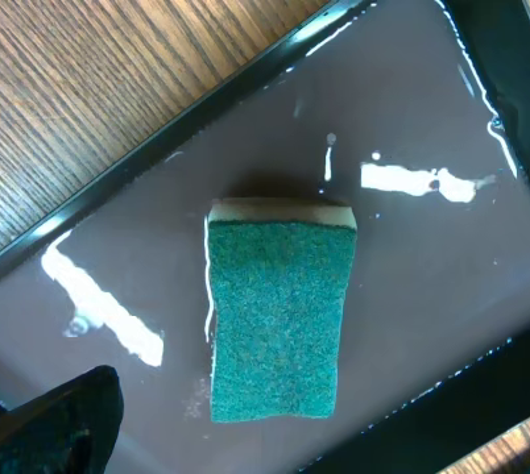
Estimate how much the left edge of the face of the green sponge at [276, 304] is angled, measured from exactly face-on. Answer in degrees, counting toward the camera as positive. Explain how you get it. Normal (right, down, forward): x=0.00, y=0.32, z=-0.95
Result: 2
